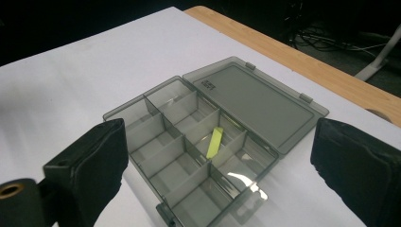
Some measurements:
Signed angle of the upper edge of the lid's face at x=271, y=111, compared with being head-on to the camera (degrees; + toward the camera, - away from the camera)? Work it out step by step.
Normal (right, down, forward): [-0.02, -0.64, -0.77]
Result: -42
